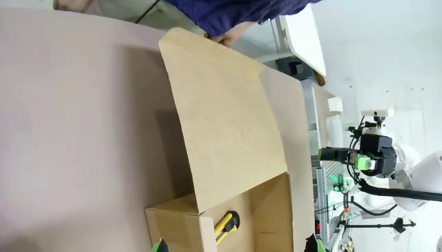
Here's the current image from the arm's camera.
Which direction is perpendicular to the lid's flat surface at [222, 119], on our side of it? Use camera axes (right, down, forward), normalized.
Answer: [0.79, -0.27, -0.55]
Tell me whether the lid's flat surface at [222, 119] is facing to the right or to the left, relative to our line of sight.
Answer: Right.
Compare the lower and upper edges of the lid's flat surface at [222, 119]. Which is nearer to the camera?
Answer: Lower.
